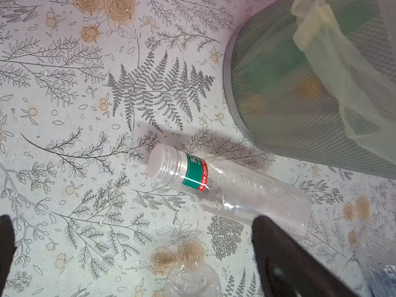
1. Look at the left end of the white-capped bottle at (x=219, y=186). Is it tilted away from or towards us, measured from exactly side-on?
Towards
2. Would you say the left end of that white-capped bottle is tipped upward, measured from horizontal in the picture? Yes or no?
Yes
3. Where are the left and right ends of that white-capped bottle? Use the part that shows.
(x=149, y=158) and (x=308, y=222)
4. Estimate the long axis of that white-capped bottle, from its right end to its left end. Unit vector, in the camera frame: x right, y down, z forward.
x=-0.84, y=-0.31, z=-0.44
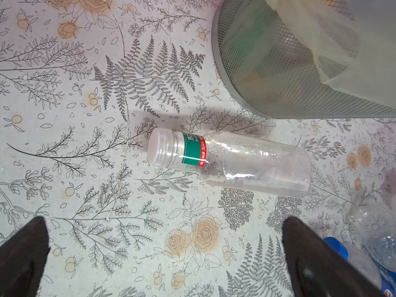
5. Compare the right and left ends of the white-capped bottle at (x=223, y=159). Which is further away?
Right
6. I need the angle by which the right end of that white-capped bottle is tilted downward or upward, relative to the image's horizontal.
14° down
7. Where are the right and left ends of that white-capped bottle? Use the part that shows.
(x=310, y=181) and (x=149, y=141)
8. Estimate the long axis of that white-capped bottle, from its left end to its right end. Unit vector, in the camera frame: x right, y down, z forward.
x=0.94, y=0.20, z=0.28
